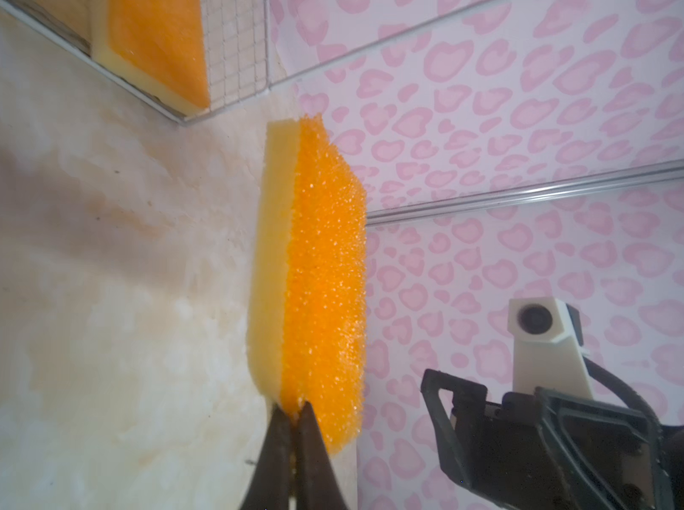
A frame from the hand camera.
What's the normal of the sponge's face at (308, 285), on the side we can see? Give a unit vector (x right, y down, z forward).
x=0.94, y=-0.04, z=-0.35
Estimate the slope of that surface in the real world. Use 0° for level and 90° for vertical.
9°
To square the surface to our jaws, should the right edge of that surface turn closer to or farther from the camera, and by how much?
Turn it 59° closer to the camera
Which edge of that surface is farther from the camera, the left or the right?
Right
